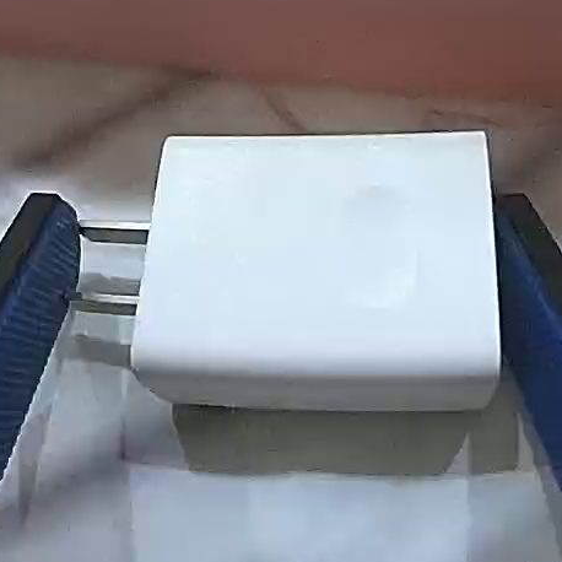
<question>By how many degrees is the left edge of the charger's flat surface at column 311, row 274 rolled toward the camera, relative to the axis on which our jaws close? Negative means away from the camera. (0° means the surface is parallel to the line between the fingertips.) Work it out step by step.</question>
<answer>Normal (right, down, forward): x=-0.13, y=-0.34, z=-0.93
Line between the fingertips: x=1.00, y=0.00, z=0.02
Result: -8</answer>
